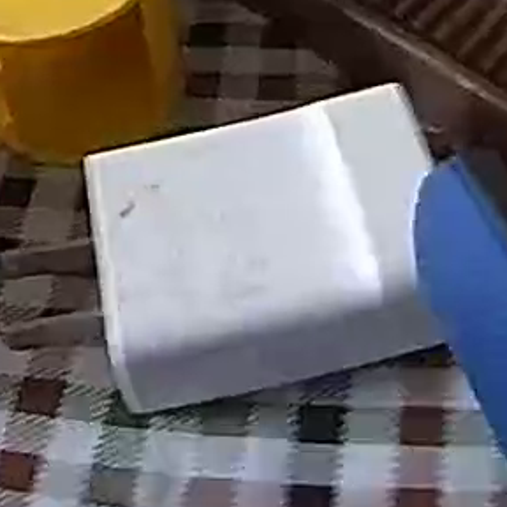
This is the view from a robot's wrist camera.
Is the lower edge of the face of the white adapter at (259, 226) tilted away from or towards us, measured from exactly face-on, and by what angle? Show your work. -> Normal (right, down, forward): x=-0.08, y=-0.50, z=-0.86
Result: 32° towards
